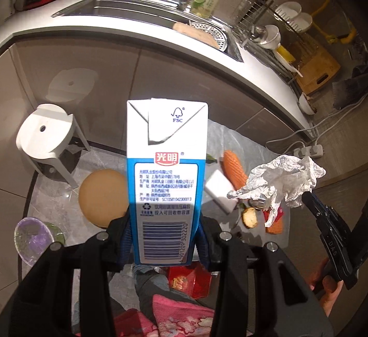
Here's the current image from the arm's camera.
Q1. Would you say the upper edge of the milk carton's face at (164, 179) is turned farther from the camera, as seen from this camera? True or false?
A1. false

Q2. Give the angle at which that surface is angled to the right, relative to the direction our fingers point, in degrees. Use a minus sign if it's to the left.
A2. 3

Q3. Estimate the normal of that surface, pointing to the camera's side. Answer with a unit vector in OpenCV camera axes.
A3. x=0.19, y=0.24, z=-0.95

